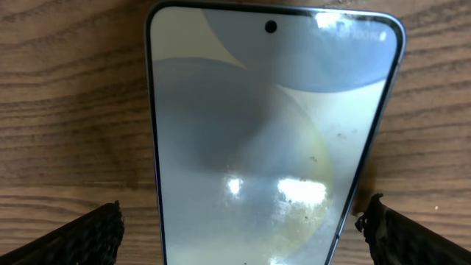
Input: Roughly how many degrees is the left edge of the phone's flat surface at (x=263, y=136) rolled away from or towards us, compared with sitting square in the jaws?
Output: Away by 4 degrees.
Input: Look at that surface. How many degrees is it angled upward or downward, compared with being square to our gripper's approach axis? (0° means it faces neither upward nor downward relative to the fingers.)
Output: Up by 3 degrees.
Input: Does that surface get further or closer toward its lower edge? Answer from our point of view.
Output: Further.
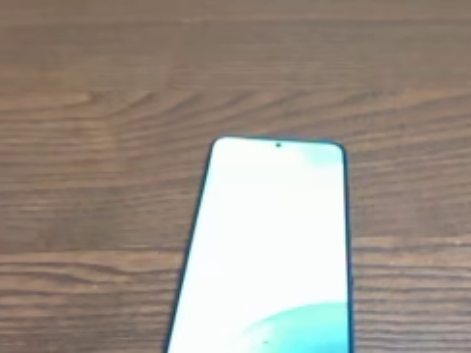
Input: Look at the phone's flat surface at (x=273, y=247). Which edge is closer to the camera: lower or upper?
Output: Lower.
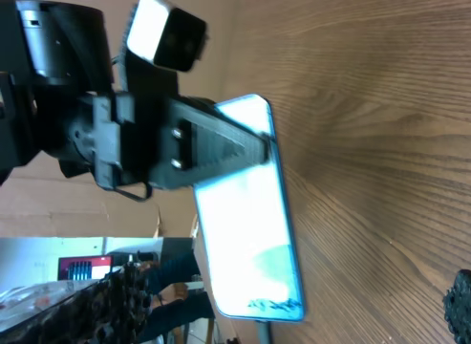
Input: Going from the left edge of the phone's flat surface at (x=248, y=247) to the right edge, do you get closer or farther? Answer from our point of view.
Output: Closer.
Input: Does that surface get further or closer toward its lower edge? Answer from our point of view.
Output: Further.
